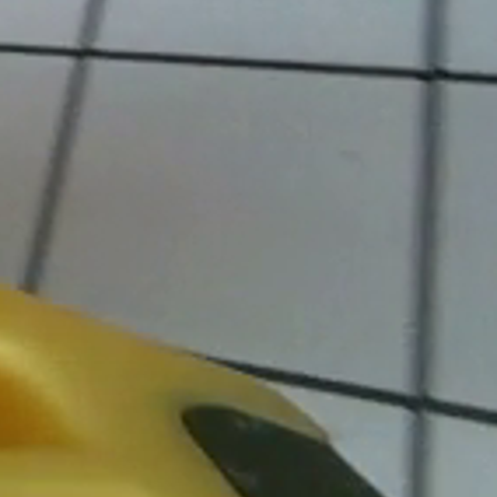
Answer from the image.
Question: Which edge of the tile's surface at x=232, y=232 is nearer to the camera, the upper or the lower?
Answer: the lower edge

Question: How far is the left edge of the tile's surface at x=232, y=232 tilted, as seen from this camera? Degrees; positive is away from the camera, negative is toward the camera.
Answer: 10

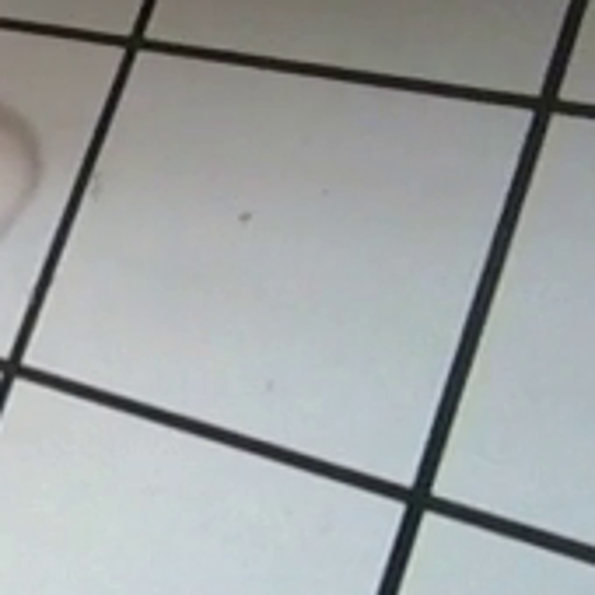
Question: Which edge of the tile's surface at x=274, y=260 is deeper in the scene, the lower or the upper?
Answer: the upper edge

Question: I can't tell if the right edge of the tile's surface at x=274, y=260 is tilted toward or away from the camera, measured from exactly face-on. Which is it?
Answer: toward the camera

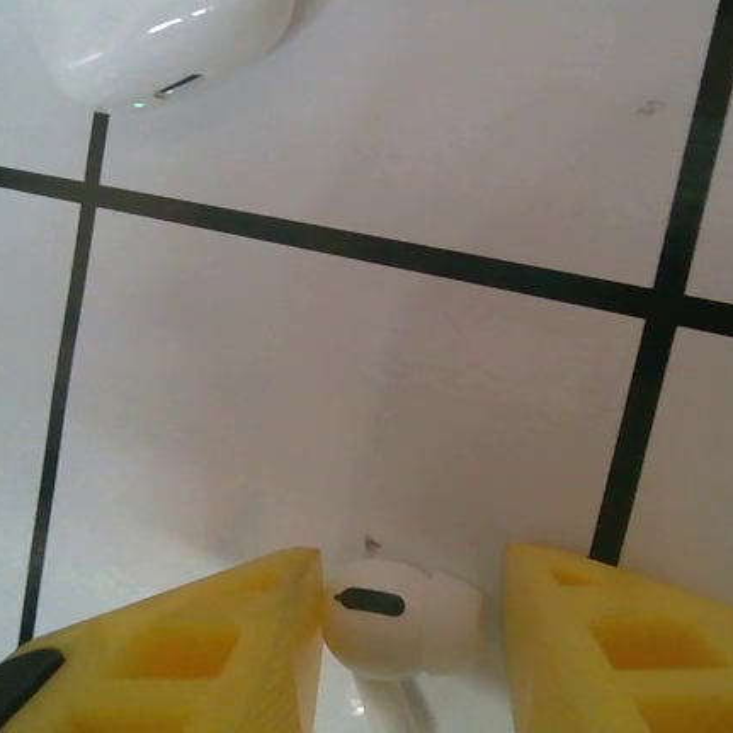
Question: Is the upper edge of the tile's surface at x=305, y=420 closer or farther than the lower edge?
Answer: closer

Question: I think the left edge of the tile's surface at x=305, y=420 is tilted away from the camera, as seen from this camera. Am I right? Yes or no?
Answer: yes

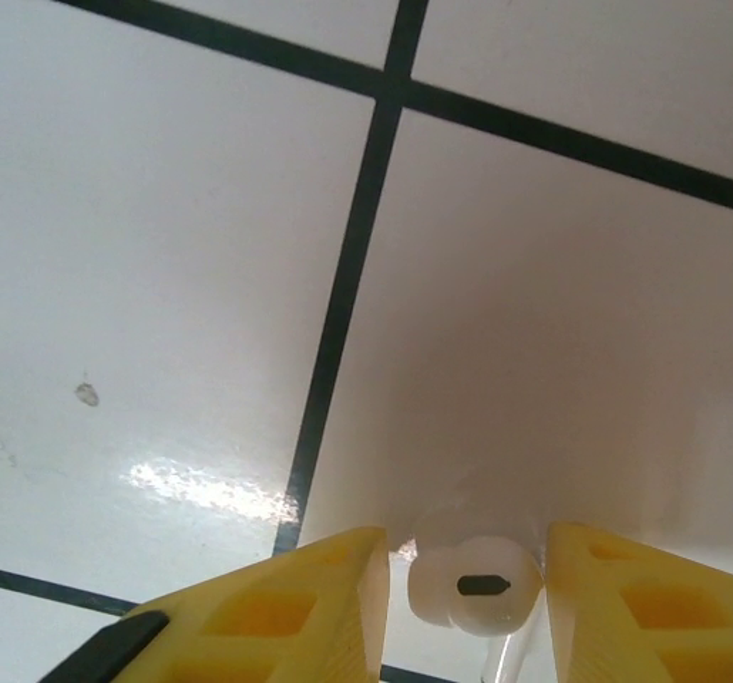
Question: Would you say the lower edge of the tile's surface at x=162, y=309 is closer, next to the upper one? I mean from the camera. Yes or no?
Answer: no

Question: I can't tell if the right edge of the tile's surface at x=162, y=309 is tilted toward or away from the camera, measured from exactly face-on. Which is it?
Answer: toward the camera

